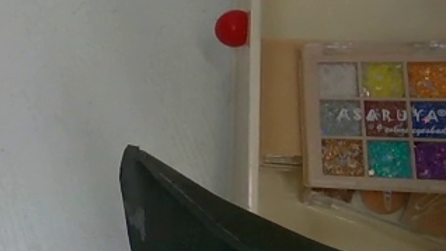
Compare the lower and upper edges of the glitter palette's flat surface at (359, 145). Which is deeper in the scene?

upper

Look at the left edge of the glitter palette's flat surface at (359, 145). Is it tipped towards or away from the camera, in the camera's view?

towards

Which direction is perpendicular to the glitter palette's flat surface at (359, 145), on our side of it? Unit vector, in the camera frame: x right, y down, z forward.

(0.07, -0.19, -0.98)

